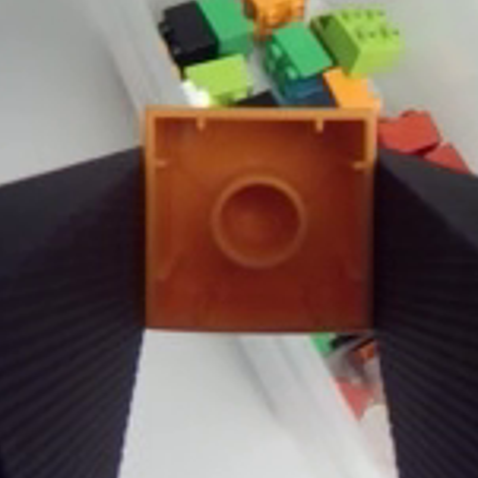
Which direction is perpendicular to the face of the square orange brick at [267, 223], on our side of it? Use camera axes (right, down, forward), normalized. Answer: x=-0.05, y=0.20, z=-0.98
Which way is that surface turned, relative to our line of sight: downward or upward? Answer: Downward.
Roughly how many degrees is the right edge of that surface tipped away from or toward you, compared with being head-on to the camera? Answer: 0 degrees.
